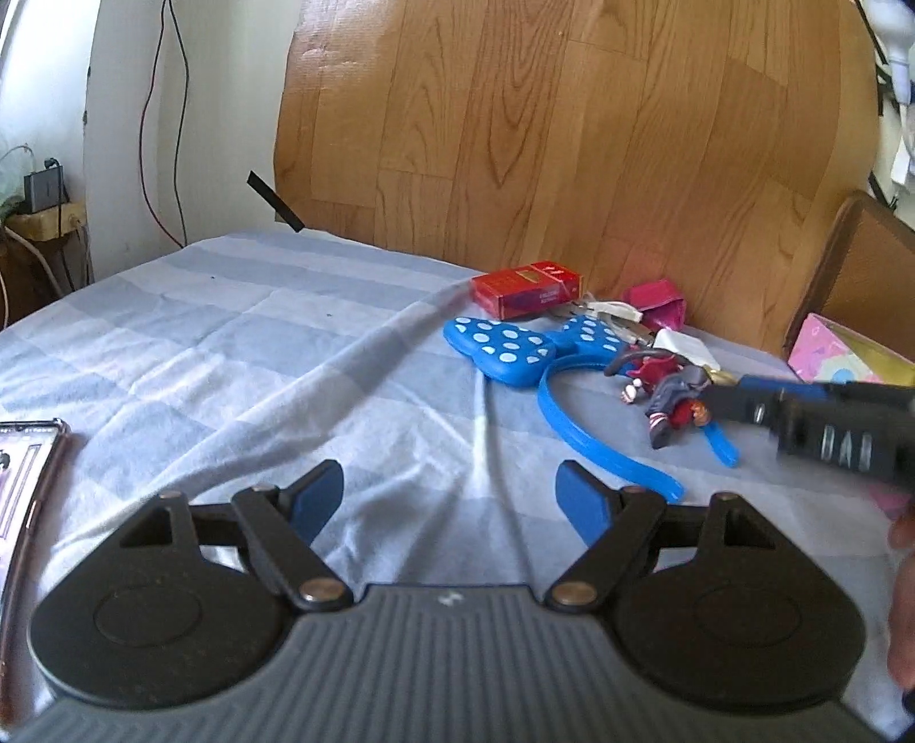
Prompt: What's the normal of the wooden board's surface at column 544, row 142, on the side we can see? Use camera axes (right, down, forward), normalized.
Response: x=-0.16, y=0.53, z=-0.83

